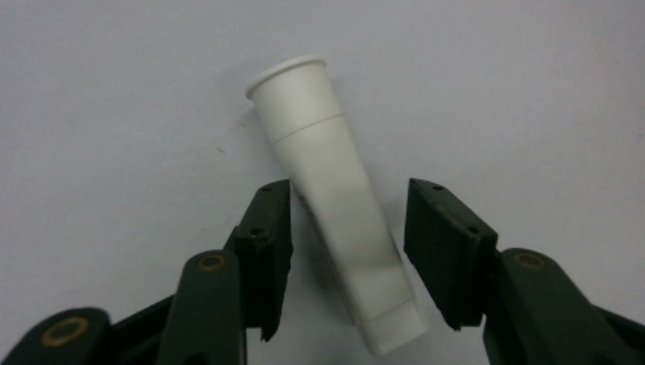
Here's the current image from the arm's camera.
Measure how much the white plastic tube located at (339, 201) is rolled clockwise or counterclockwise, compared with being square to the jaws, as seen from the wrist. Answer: 23 degrees counterclockwise
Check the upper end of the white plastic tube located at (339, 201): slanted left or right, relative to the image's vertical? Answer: left
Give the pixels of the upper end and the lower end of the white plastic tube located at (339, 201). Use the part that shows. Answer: (282, 64) and (400, 346)
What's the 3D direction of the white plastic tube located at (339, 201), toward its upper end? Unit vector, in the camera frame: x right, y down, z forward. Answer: x=-0.39, y=-0.92, z=-0.04
